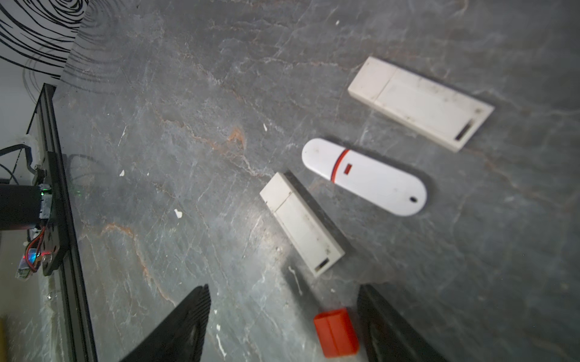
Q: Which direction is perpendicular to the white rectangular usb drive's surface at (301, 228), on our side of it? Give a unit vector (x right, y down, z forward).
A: (-0.48, -0.11, -0.87)
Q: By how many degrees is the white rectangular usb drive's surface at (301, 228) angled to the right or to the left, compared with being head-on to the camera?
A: 26° left
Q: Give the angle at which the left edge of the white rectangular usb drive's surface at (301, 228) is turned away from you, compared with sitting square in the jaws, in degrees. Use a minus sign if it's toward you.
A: 30
